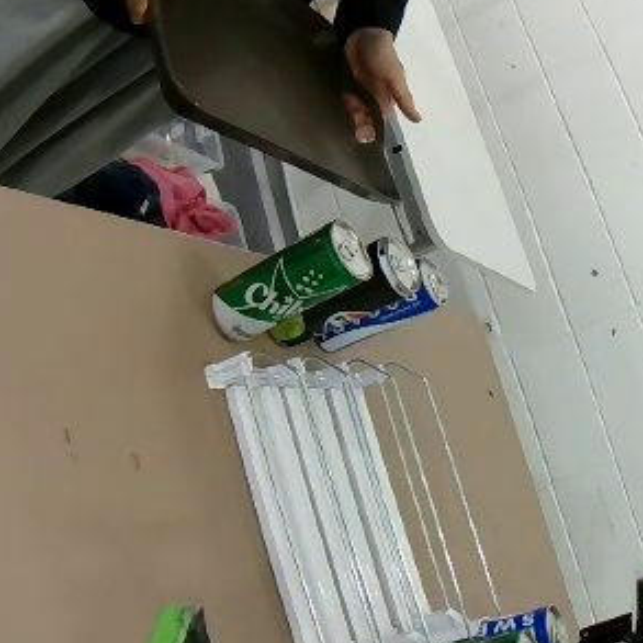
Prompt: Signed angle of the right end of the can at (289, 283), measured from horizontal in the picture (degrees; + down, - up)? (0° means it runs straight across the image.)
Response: -28

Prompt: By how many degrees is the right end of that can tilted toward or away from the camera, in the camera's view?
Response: Toward the camera by 29°.

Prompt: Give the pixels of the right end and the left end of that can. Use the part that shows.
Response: (362, 243) and (216, 323)

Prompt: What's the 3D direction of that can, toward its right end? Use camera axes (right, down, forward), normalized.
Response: (0.79, -0.40, -0.47)

